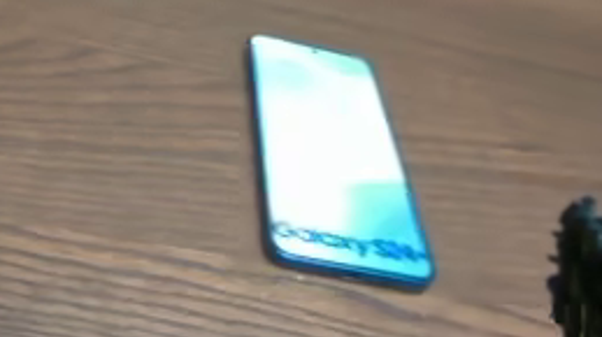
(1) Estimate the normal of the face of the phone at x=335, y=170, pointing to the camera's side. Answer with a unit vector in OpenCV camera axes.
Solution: (0.35, -0.69, -0.64)
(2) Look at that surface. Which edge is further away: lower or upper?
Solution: the upper edge
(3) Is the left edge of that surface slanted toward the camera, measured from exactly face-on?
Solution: yes
